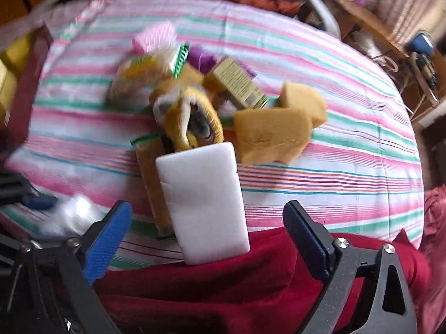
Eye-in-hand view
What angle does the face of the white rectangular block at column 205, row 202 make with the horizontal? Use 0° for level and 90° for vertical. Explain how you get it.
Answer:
Normal (right, down, forward): x=0.11, y=0.13, z=-0.99
Up: x=0.18, y=-0.28, z=-0.94
Result: 24°
